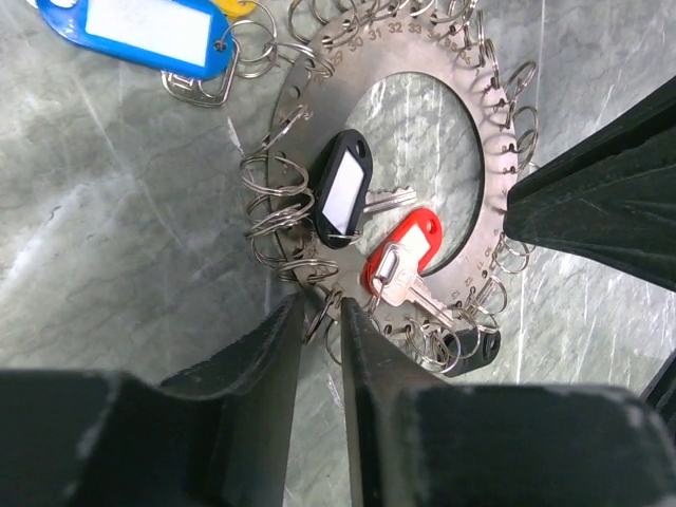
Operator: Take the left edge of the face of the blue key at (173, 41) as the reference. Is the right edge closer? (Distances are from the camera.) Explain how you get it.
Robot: Normal (right, down, forward): x=0.59, y=0.11, z=-0.80
Result: Nope
